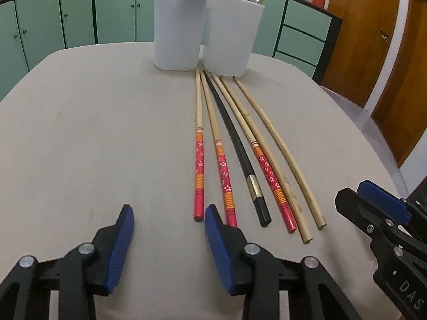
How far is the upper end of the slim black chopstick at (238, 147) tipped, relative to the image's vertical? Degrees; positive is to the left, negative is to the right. 22
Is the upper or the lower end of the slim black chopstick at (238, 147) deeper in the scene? The upper end.
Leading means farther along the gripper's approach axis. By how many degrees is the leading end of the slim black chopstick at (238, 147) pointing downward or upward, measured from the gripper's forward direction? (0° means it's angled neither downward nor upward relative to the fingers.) Upward by 31 degrees.
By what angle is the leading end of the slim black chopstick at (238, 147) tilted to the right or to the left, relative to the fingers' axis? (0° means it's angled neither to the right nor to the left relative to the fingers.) To the left by 3 degrees.
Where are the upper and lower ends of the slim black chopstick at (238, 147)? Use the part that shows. (203, 70) and (266, 226)
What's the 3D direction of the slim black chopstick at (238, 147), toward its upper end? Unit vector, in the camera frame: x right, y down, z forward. x=-0.19, y=-0.72, z=0.66
